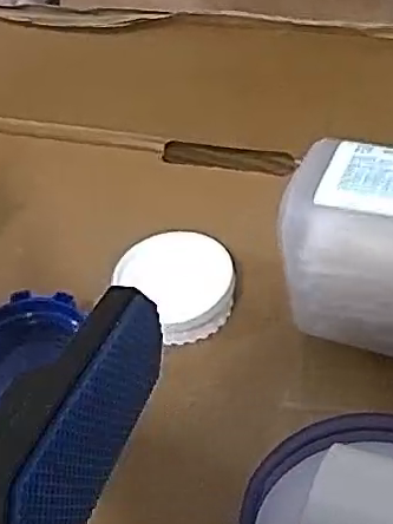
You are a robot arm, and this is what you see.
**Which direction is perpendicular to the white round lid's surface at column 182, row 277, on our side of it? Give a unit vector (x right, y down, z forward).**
(-0.17, -0.63, -0.76)

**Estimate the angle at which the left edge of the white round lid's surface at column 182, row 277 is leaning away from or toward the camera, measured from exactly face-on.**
13° away from the camera.

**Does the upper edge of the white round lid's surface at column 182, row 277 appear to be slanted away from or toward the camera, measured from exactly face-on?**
Away from the camera.

